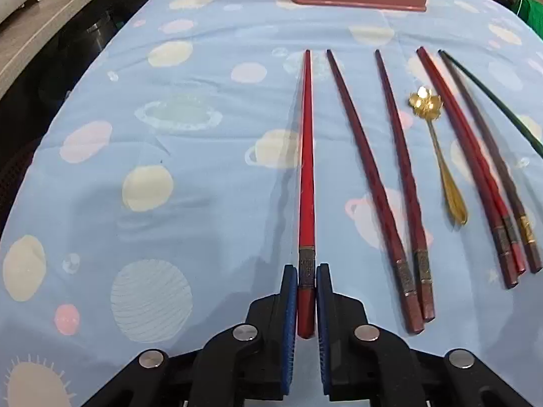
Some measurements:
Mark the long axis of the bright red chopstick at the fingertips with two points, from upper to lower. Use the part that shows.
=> 307,50 and 306,339
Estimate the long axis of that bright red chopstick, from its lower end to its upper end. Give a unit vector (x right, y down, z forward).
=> x=0.08, y=-0.76, z=0.64
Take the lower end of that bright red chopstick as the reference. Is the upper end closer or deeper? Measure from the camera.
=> deeper
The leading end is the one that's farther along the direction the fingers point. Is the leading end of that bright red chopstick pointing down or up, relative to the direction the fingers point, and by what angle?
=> 33° up
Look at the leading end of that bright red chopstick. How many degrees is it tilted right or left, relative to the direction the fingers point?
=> 1° right
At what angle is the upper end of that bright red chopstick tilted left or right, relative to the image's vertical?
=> 0°
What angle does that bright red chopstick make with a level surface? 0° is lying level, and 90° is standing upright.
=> 10°
